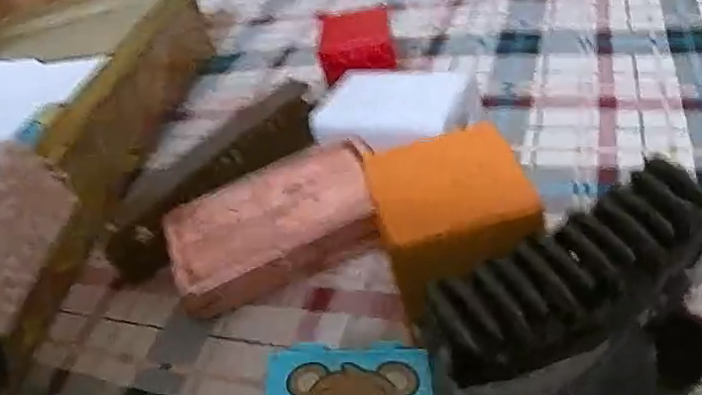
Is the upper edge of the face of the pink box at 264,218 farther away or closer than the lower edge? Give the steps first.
Normal (right, down, forward): [-0.23, -0.69, -0.69]
Result: Farther away
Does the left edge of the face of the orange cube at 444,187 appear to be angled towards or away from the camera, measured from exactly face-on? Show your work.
Normal (right, down, forward): [-0.23, -0.74, -0.63]
Result: Away from the camera
